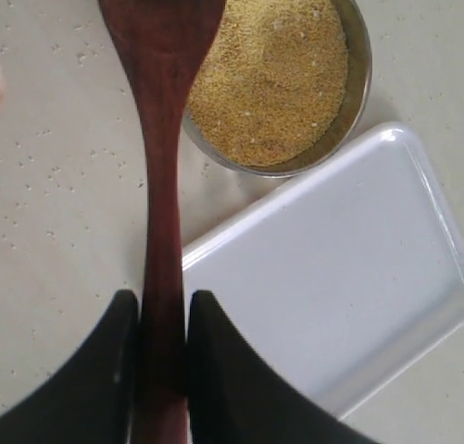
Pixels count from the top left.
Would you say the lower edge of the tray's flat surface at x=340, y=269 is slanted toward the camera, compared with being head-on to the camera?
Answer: Nope.
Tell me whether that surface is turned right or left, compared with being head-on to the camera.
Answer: Right.
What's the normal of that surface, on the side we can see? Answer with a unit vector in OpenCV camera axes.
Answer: x=0.40, y=0.11, z=-0.91
